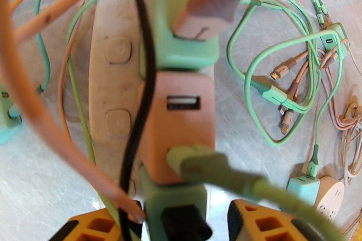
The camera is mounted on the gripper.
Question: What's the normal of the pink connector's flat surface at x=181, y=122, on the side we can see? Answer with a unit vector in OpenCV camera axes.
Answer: (0.25, 0.05, -0.97)

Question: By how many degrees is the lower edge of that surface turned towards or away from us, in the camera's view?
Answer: Away by 4°

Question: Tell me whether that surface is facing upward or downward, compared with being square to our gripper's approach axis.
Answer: Up

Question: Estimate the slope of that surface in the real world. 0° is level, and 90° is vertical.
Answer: 4°

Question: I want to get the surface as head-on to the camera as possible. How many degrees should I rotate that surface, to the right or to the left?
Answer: Turn it left by 14°

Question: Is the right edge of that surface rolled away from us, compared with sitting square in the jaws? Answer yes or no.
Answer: Yes

